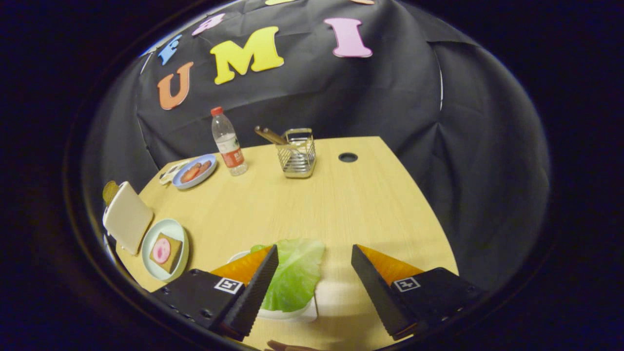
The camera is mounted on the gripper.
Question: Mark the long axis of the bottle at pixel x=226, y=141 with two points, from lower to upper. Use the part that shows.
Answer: x=240, y=174 and x=215, y=107

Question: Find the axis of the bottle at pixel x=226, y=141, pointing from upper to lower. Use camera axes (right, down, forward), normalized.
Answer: x=0.13, y=0.82, z=0.56

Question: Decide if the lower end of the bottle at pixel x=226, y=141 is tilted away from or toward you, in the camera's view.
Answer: away

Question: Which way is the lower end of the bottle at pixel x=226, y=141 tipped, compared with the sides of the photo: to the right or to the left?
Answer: right

